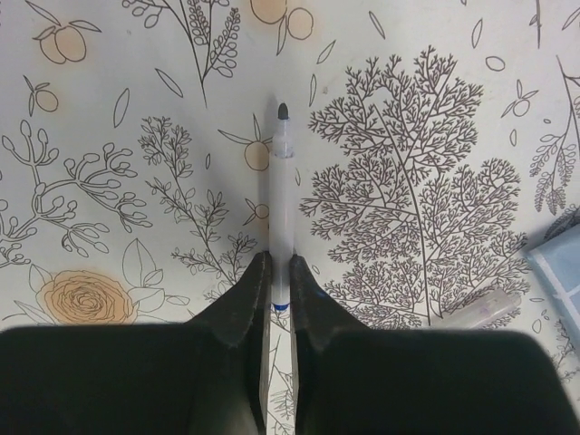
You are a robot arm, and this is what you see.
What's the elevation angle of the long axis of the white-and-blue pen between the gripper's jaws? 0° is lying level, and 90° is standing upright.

1 deg

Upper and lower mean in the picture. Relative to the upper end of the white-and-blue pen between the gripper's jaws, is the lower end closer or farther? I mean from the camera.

farther

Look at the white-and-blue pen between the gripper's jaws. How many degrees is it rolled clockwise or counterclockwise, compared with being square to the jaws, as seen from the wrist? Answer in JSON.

{"direction": "none", "degrees": 0}

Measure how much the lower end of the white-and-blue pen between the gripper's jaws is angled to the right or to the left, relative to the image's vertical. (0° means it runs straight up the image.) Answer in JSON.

{"direction": "none", "degrees": 0}

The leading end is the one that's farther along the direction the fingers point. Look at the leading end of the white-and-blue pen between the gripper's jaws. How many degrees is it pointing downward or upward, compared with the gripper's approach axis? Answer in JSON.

{"direction": "up", "degrees": 70}

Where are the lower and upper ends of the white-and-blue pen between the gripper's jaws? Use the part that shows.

[281, 310] and [282, 103]

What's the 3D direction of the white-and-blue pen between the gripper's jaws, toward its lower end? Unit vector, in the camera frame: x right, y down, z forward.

[-0.02, 0.87, 0.50]

